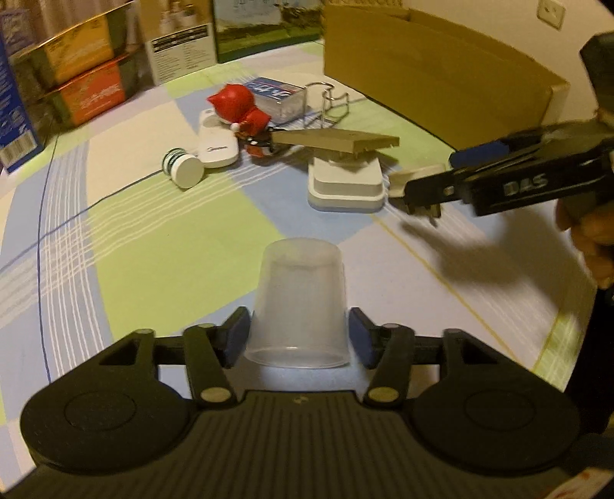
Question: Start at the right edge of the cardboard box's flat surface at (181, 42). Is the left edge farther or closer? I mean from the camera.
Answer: Closer.

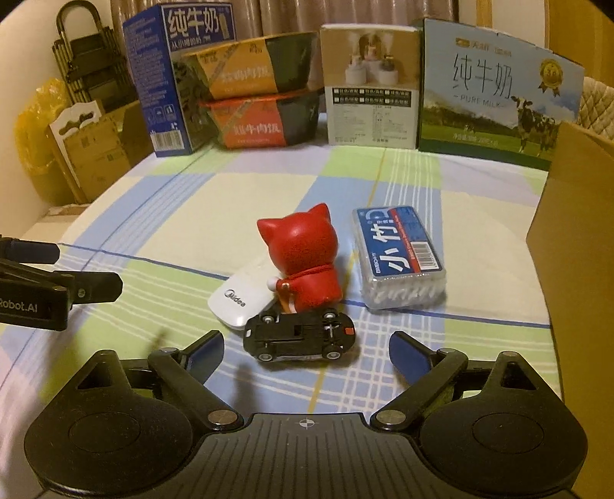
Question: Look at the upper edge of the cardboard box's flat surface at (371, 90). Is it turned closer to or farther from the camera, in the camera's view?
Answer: Closer.

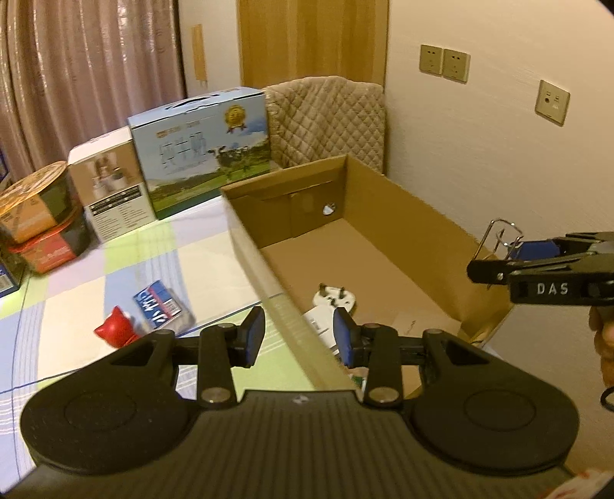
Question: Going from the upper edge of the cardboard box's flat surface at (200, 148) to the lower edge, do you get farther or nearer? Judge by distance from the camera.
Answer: Farther.

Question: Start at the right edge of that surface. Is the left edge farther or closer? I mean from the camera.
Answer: Closer.

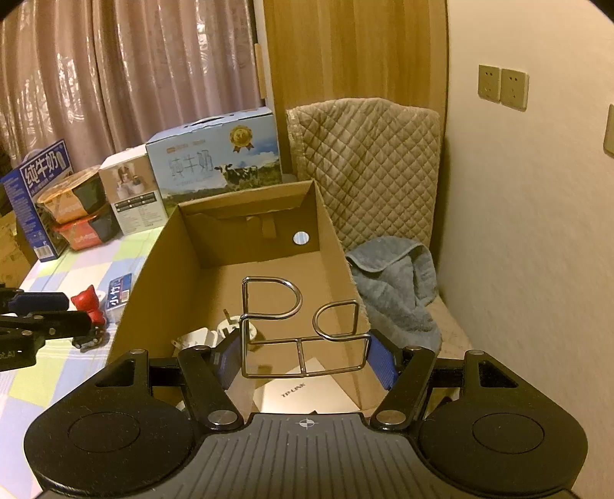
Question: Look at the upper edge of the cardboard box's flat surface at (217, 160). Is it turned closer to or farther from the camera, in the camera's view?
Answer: Closer.

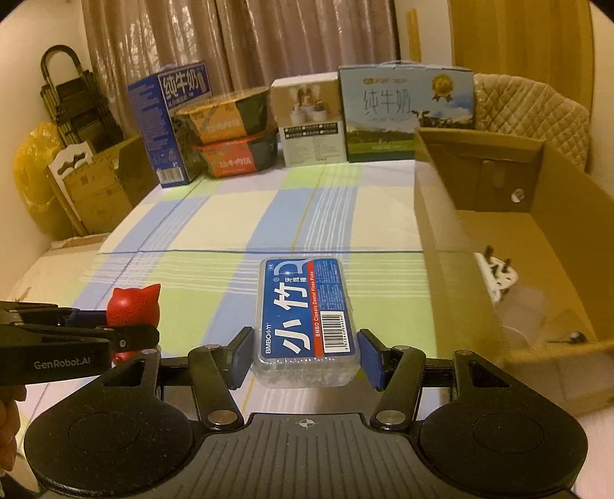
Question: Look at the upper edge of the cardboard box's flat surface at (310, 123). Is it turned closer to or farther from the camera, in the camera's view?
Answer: Closer.

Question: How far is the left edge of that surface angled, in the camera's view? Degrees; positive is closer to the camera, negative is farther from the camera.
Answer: -4

